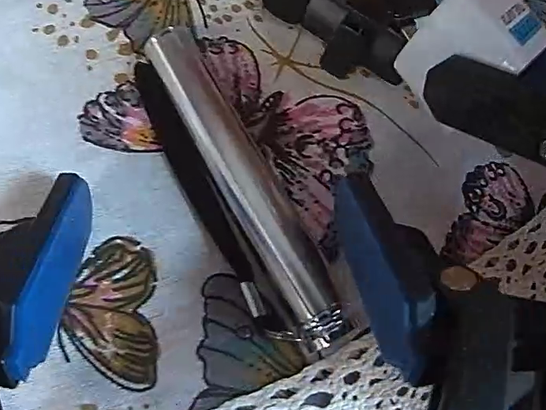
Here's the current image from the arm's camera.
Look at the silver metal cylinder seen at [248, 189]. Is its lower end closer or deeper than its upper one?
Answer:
closer
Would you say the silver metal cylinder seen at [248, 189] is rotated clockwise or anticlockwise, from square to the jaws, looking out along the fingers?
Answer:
anticlockwise
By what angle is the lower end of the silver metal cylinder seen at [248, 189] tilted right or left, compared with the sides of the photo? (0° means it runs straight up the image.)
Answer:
28° right
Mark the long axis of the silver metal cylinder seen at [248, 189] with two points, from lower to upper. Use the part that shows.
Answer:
[332, 345] and [165, 29]
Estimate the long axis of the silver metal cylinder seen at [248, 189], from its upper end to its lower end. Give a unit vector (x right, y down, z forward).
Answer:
x=0.47, y=0.87, z=-0.16
